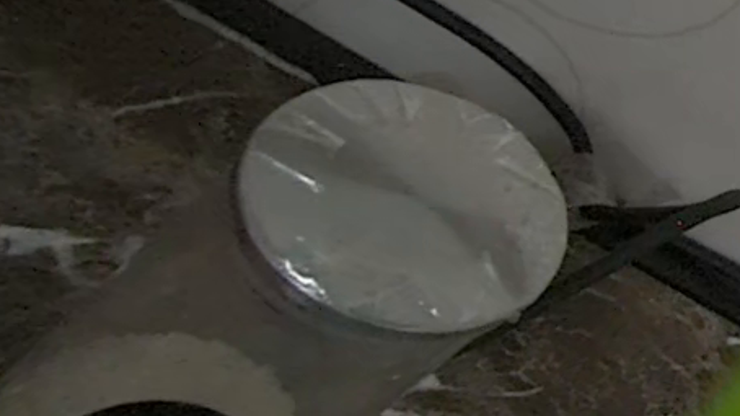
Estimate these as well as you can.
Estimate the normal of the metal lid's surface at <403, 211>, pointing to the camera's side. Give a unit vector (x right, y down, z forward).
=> (0.43, -0.46, -0.78)
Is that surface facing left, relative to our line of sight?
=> No.
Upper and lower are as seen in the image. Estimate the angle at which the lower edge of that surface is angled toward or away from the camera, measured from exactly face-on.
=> 31° toward the camera.
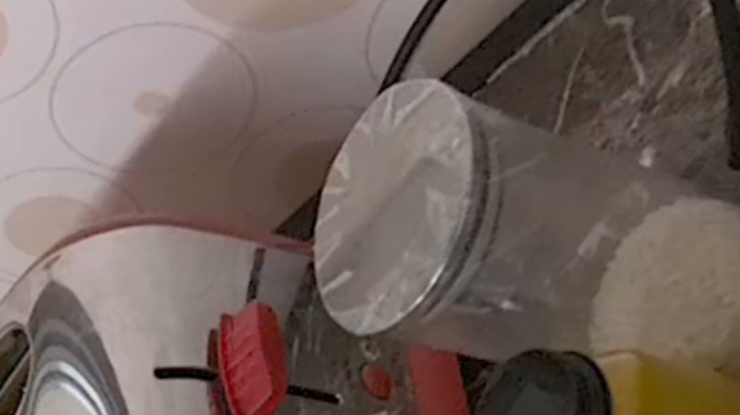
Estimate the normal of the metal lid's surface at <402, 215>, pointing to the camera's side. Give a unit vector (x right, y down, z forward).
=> (-0.76, -0.25, -0.60)
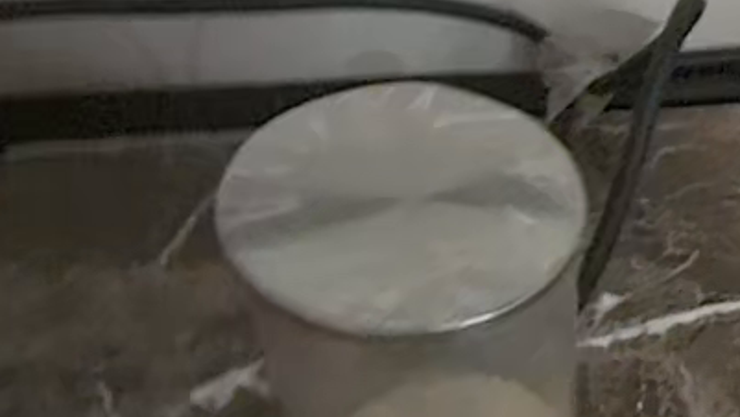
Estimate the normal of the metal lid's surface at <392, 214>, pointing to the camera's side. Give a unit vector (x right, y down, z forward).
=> (-0.07, -0.58, -0.81)
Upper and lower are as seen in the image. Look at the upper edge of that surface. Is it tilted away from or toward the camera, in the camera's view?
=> Away from the camera.
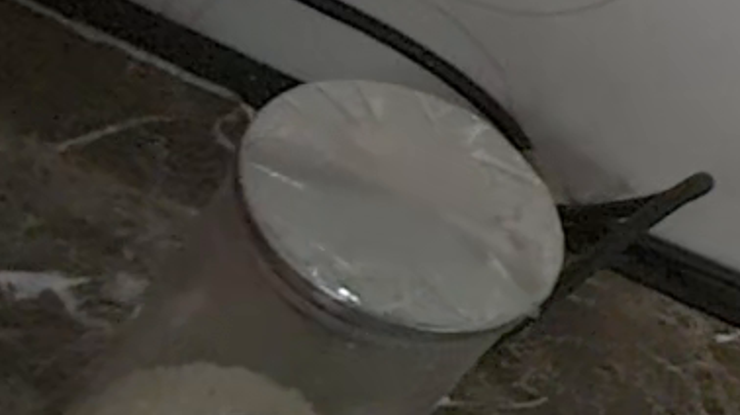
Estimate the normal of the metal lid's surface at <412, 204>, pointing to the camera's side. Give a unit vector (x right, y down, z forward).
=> (0.38, -0.55, -0.75)
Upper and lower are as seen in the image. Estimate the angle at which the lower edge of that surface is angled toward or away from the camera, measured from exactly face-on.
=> 37° toward the camera.
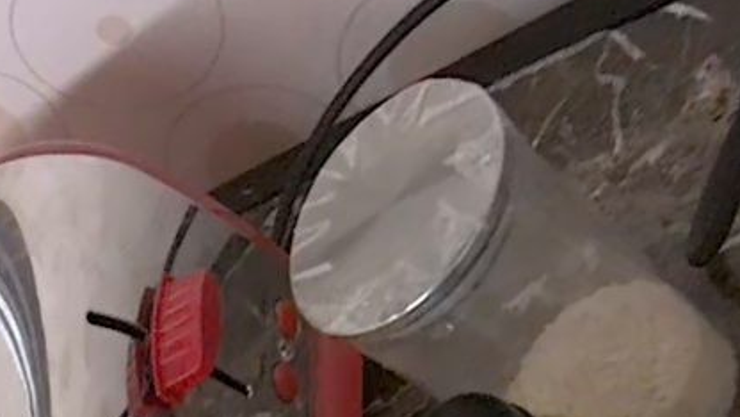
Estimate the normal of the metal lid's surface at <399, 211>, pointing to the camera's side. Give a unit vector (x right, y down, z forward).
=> (-0.60, -0.43, -0.67)
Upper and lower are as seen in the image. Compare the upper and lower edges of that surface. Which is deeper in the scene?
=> The upper edge.
